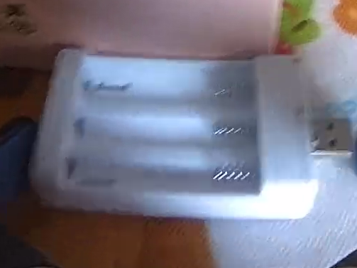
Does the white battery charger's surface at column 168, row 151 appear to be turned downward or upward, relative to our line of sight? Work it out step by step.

Normal (right, down, forward): [-0.06, -0.51, -0.86]
Result: Up

